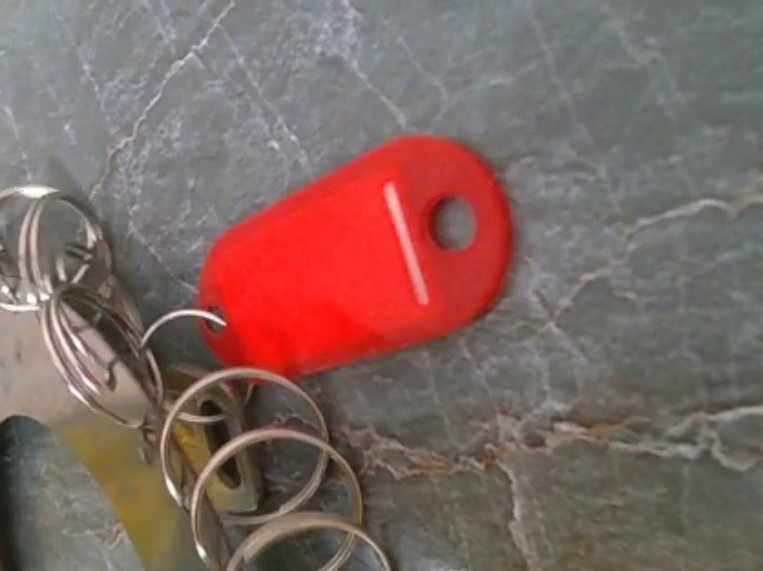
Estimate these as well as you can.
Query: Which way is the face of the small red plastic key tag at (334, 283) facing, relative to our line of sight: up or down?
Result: down
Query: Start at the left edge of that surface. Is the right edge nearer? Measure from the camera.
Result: yes
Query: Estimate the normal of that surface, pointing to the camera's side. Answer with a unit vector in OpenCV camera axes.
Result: (-0.57, 0.12, -0.81)
